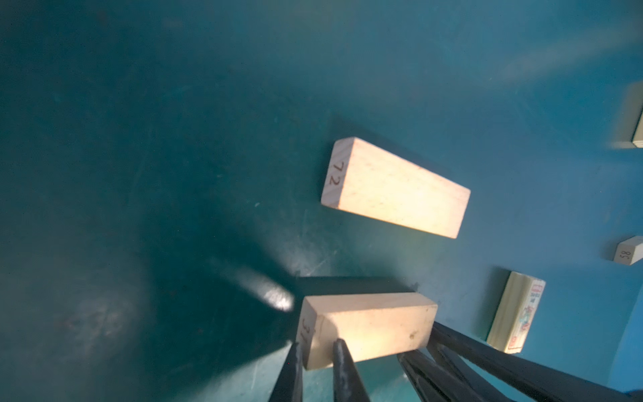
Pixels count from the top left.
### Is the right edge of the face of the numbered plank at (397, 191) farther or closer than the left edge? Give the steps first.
Normal (right, down, forward): [0.44, 0.12, -0.89]
Result: Farther.

